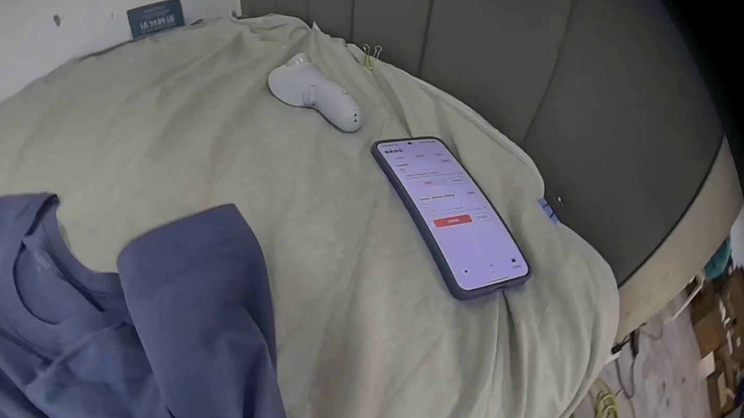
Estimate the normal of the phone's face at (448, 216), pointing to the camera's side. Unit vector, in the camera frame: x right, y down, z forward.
[0.15, -0.69, -0.71]
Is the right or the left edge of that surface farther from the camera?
right
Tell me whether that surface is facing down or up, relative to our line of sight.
up
